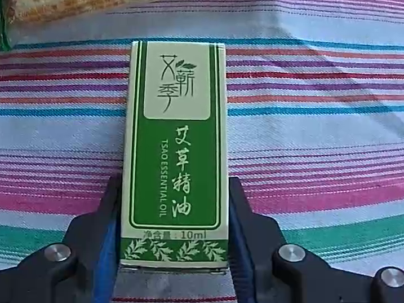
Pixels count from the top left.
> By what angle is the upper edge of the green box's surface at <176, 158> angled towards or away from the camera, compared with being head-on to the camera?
8° away from the camera
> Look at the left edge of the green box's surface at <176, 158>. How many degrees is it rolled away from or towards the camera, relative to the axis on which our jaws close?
2° away from the camera
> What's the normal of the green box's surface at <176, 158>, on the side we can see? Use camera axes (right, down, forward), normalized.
x=0.05, y=-0.15, z=-0.99
